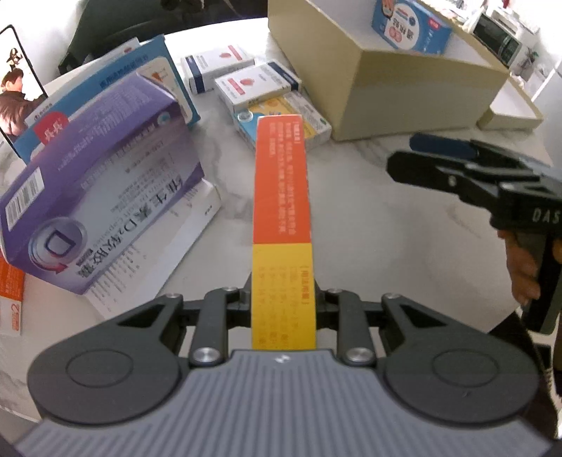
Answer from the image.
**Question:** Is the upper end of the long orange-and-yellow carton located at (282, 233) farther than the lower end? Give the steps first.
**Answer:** Ends: upper (281, 114); lower (283, 350)
Axis, lower to upper (right, down, forward): x=-0.01, y=-0.94, z=0.35
Result: yep

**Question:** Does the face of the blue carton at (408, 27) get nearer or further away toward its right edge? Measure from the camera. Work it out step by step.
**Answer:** Normal (right, down, forward): x=-0.94, y=0.31, z=-0.11
Result: nearer

